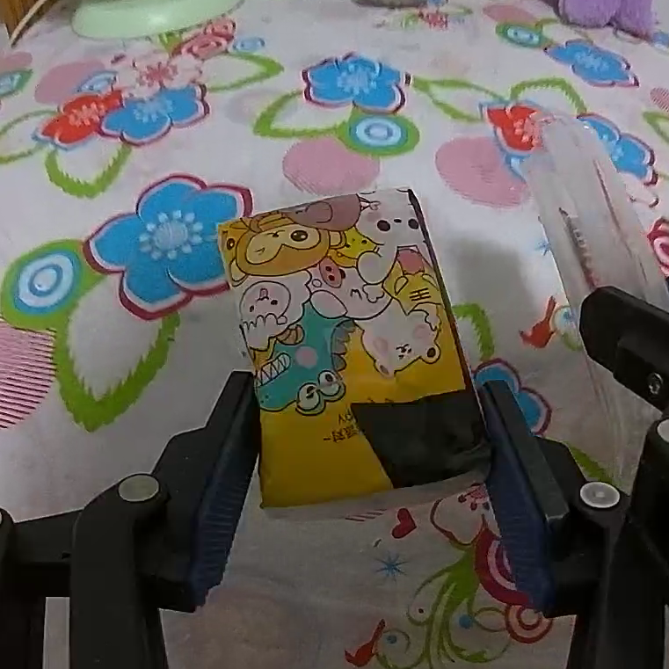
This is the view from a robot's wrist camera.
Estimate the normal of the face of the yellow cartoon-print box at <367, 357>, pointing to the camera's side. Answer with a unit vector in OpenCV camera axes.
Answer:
[0.09, -0.46, -0.89]
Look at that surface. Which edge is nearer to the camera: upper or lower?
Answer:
The lower edge.
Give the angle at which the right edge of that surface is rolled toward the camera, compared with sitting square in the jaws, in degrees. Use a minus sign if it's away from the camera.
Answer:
-7
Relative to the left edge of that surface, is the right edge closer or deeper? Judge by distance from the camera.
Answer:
Deeper.
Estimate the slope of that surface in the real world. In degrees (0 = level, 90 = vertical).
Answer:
9 degrees.
